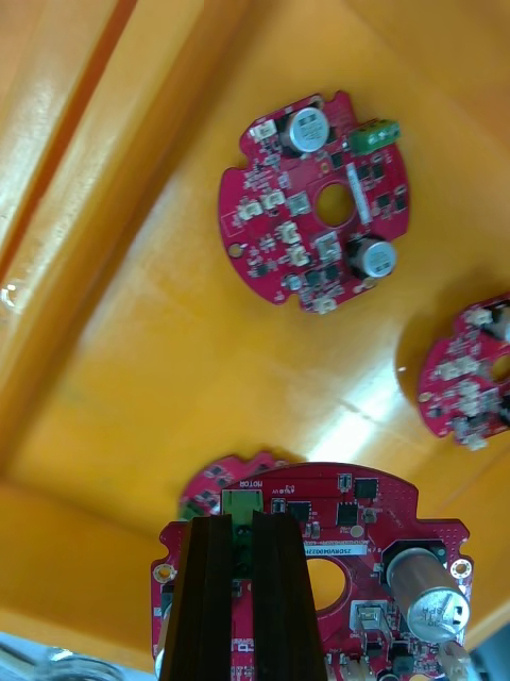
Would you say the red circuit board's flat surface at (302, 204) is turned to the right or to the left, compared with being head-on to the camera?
To the right

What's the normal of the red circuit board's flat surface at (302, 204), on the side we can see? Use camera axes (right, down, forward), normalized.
[0.24, 0.35, -0.91]

